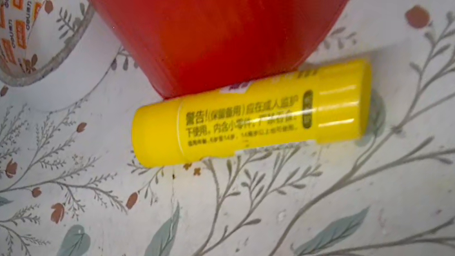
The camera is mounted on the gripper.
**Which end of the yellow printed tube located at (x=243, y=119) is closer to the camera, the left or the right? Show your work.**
Ends: right (x=370, y=94); left (x=132, y=140)
Axis, left to right (right, down, forward): [0.92, -0.10, -0.37]
Result: right

